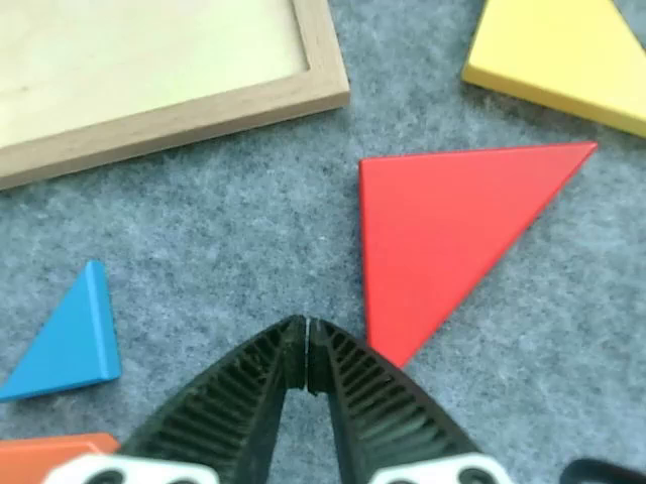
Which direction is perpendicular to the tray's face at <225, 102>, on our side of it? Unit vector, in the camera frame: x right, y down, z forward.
[-0.06, -0.17, -0.98]
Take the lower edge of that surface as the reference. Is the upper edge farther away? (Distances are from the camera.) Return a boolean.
true
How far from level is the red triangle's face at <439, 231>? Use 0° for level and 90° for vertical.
3 degrees
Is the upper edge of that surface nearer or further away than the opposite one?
further away
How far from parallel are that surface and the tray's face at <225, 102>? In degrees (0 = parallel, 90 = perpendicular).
3 degrees
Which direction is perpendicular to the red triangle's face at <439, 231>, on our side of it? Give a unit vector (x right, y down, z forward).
[-0.11, -0.16, -0.98]
